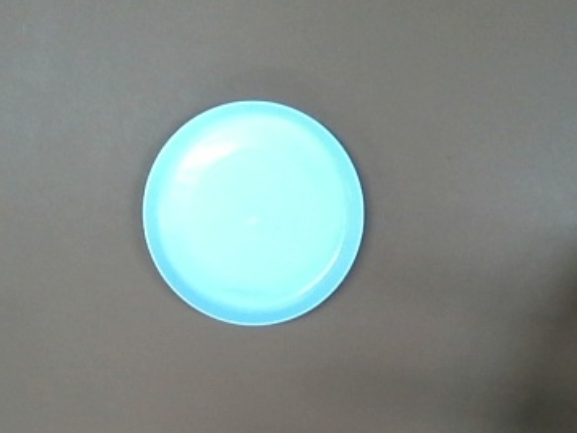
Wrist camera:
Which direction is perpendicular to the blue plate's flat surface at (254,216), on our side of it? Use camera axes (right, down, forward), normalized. (0.00, 0.07, -1.00)
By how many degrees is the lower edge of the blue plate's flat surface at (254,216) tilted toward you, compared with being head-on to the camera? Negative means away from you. -4
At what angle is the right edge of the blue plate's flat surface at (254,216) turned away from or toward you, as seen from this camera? 3° toward
